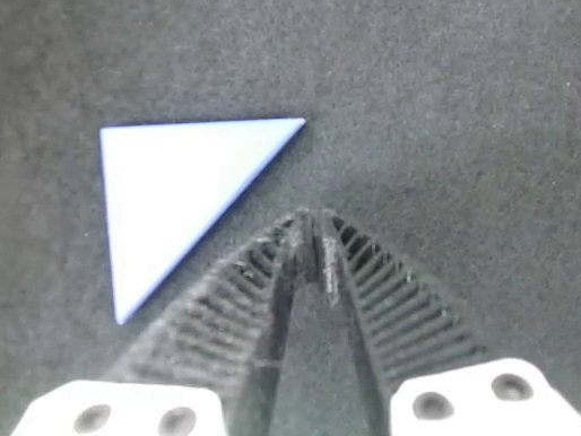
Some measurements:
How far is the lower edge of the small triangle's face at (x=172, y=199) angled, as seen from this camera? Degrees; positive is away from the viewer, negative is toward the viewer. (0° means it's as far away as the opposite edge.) 4
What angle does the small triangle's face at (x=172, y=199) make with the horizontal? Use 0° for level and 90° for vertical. 4 deg
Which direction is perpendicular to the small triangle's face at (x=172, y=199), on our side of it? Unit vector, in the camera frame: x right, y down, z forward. (-0.05, 0.11, -0.99)
